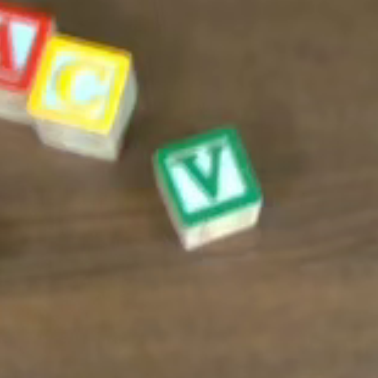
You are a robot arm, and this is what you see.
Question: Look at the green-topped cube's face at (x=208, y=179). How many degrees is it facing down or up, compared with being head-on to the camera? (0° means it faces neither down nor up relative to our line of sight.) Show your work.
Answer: Normal (right, down, forward): (-0.02, -0.31, -0.95)
Result: Up by 19°

